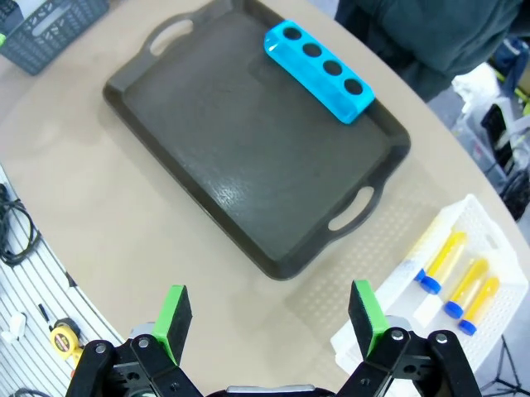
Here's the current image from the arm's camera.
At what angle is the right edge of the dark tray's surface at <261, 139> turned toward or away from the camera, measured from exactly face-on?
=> 3 degrees away from the camera.
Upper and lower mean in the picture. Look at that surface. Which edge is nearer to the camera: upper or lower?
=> The lower edge.
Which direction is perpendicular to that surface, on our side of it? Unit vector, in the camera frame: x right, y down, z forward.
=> (0.05, -0.13, -0.99)
